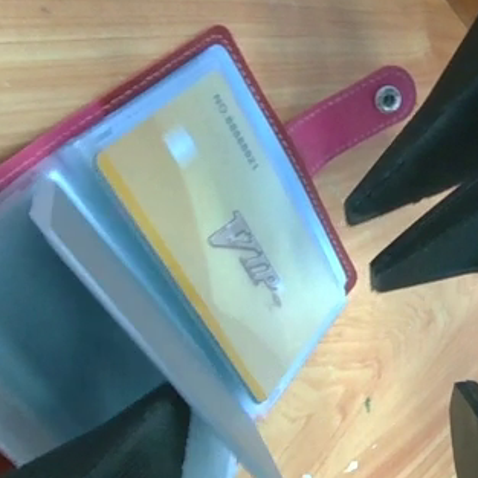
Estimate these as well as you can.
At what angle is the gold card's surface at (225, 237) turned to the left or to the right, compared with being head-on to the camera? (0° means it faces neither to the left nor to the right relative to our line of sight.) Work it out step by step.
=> Normal (right, down, forward): (0.68, -0.14, -0.72)
Result: To the right by 42 deg.
